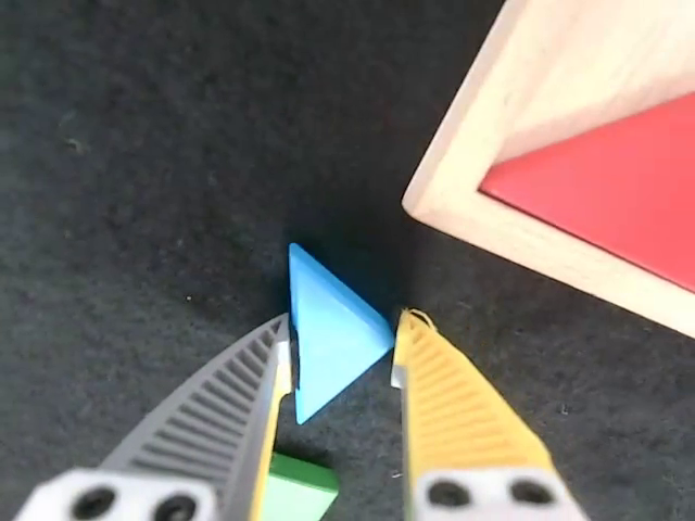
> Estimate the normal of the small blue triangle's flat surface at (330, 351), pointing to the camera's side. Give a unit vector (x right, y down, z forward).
x=0.06, y=0.46, z=-0.89
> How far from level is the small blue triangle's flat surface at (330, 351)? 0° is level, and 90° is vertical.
3°
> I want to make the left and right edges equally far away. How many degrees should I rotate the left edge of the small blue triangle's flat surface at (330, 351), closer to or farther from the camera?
Turn it farther from the camera by 2°
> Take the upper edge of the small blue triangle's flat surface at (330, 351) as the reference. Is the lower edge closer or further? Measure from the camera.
Further
